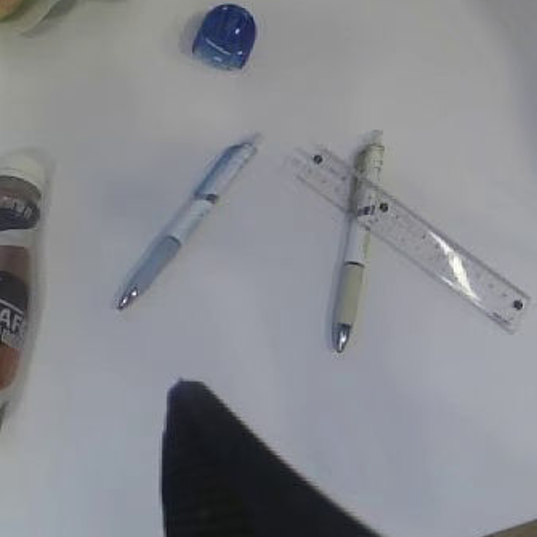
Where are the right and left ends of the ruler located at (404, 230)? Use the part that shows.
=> (524, 320) and (297, 150)
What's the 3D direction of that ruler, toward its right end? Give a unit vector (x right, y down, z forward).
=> (0.77, 0.63, 0.13)
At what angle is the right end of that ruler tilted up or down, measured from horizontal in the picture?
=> Down by 37 degrees
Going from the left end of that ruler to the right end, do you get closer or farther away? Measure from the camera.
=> Farther away
